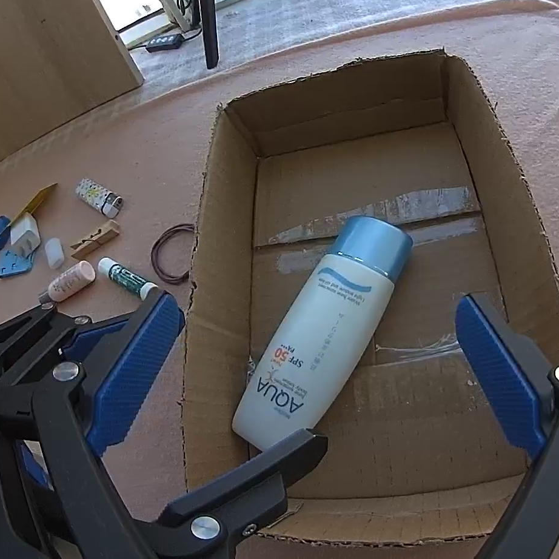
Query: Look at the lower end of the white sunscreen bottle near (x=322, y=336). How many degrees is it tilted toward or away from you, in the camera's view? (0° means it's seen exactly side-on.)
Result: Toward by 4 deg.
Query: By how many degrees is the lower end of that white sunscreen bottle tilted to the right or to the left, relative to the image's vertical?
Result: Left by 30 deg.
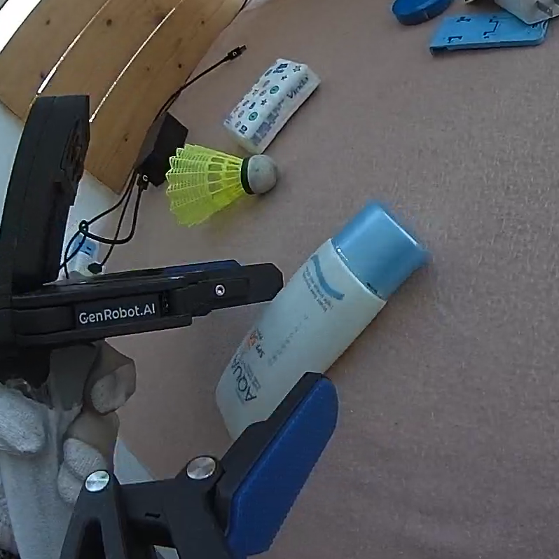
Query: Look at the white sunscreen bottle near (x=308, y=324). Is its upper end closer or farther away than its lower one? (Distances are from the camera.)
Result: Closer.
